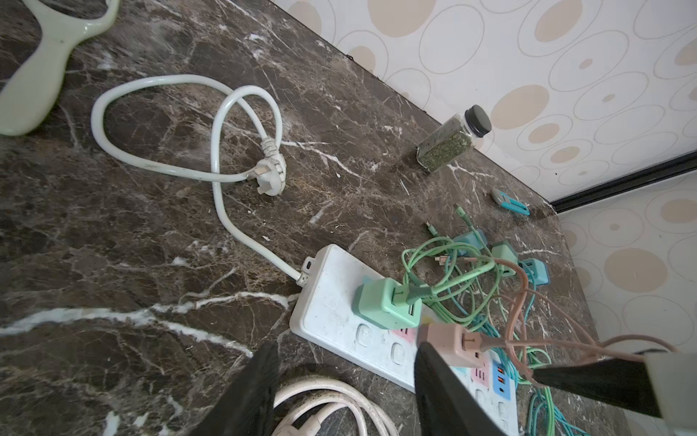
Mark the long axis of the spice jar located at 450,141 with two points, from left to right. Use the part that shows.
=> 419,164 and 486,114
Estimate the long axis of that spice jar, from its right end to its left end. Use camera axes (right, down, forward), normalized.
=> (-0.54, 0.38, 0.75)
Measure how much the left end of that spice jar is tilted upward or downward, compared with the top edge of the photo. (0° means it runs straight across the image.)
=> 37 degrees down.
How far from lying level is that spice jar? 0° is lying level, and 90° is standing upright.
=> 88 degrees.
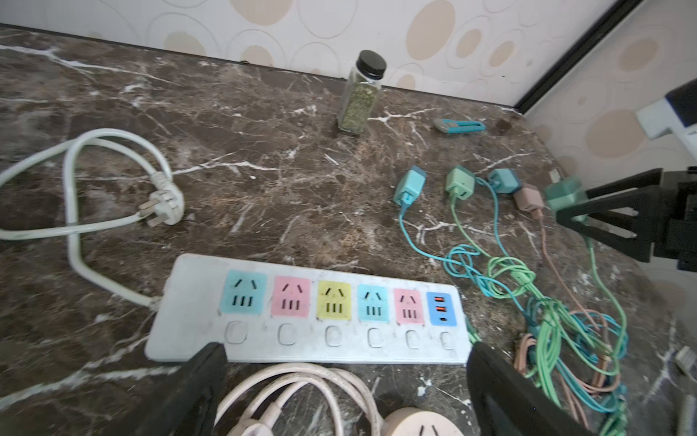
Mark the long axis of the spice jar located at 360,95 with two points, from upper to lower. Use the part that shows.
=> 375,52 and 348,132
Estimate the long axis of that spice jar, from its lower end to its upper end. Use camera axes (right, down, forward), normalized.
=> (0.29, -0.55, -0.79)
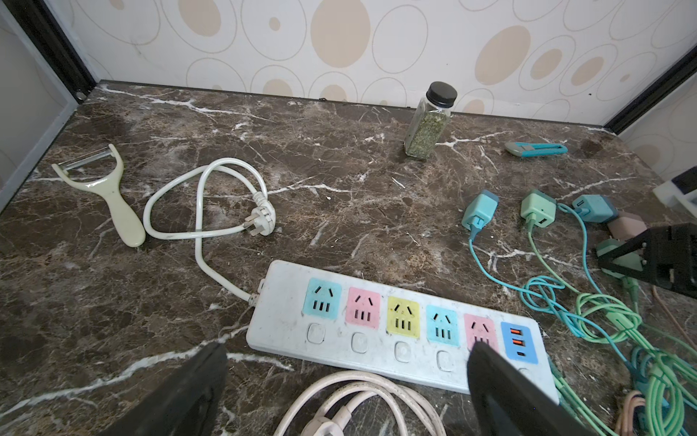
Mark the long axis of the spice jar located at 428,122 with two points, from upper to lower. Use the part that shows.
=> 446,83 and 412,157
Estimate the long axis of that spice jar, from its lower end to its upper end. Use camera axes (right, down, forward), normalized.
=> (0.18, -0.60, -0.78)
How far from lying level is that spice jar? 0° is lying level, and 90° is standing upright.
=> 87 degrees.
